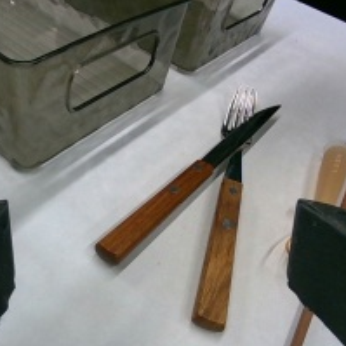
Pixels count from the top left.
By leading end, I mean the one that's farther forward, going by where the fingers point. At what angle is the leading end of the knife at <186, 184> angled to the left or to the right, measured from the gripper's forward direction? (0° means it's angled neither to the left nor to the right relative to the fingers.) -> 43 degrees to the right
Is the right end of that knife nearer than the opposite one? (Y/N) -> N
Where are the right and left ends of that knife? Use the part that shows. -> <277, 105> and <101, 258>
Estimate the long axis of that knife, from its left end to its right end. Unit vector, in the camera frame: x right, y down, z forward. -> (0.57, -0.46, 0.69)
